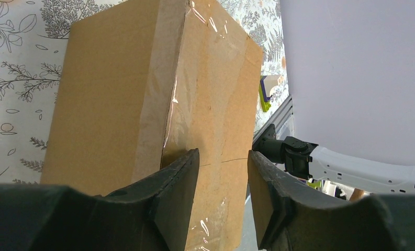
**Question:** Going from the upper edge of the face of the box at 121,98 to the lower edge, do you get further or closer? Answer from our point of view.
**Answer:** closer

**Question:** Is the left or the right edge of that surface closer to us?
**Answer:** right

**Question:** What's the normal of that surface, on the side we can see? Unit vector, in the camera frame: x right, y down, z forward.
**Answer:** x=-0.59, y=-0.13, z=-0.79

